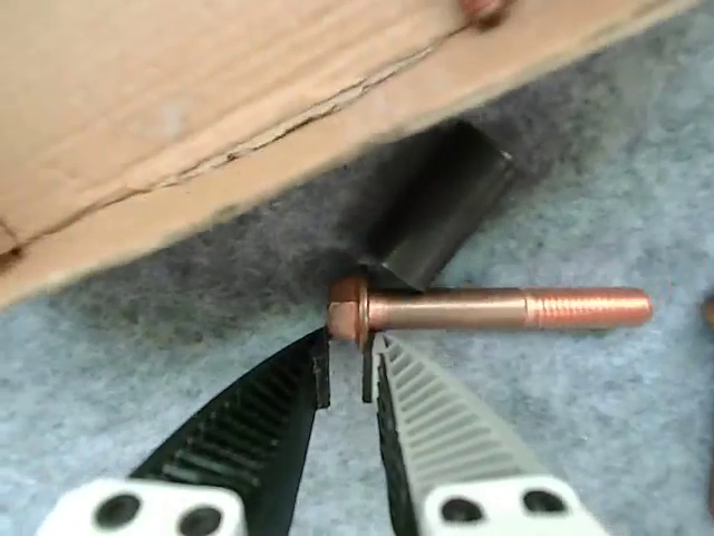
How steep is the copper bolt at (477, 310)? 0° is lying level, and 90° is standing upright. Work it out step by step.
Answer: Ends: right (652, 305); left (327, 314)
Axis, left to right (right, down, forward): [1.00, -0.03, 0.00]
Up: [-0.02, 0.31, -0.95]
Result: 2°
